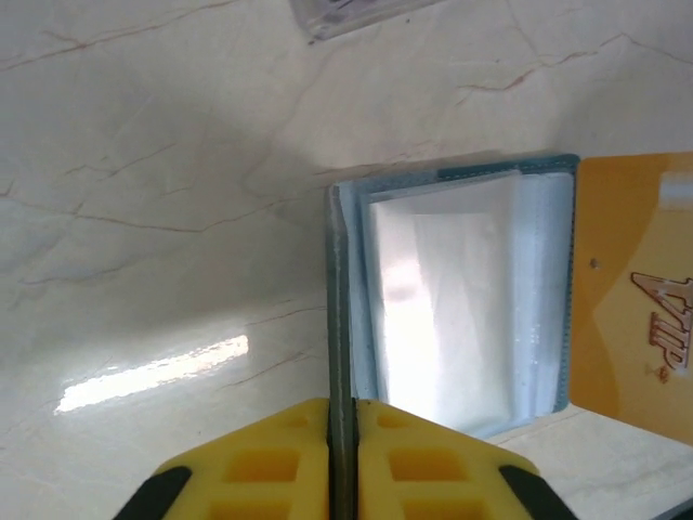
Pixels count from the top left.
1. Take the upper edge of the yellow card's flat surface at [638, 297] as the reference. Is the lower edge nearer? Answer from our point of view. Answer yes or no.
No
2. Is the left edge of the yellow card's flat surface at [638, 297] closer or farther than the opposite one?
Farther
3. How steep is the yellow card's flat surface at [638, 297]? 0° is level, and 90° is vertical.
85°
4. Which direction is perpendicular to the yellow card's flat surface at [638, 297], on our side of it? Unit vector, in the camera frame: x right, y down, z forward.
[-0.91, 0.17, -0.39]
